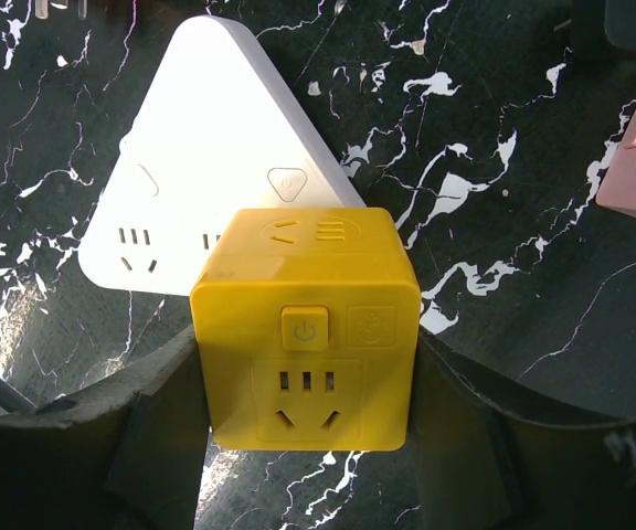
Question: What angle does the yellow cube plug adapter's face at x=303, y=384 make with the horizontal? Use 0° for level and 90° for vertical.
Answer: 16°

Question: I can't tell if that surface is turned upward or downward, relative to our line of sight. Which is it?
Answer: Down

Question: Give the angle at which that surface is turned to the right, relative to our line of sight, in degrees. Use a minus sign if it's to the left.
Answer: -4

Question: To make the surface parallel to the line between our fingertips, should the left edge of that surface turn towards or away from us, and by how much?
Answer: Turn it 2° towards us

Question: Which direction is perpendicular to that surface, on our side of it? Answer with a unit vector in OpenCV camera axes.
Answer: [-0.02, 0.40, -0.92]

